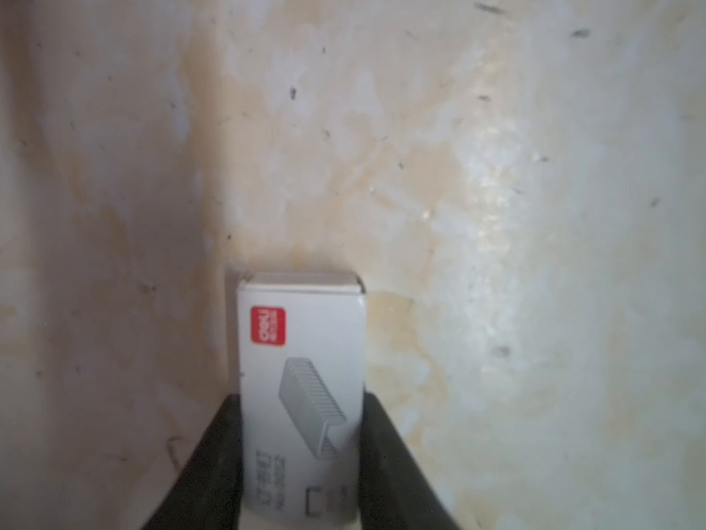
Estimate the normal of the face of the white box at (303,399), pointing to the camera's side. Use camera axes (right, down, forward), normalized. [0.07, 0.22, -0.97]
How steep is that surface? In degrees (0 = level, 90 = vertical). 2°
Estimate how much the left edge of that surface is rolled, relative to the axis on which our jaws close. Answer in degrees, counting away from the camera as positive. 5
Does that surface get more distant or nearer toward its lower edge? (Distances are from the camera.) more distant
